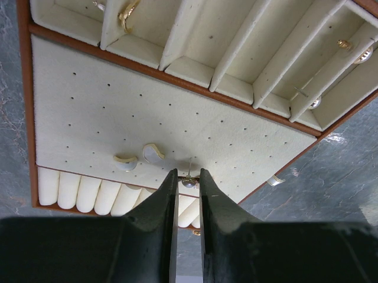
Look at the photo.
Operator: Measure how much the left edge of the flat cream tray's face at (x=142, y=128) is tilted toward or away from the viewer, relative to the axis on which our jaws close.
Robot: toward by 2°
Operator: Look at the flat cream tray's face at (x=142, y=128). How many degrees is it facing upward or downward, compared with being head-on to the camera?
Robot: down by 45°
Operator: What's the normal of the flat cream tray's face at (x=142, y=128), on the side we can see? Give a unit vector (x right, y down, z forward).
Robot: x=0.03, y=0.74, z=-0.68
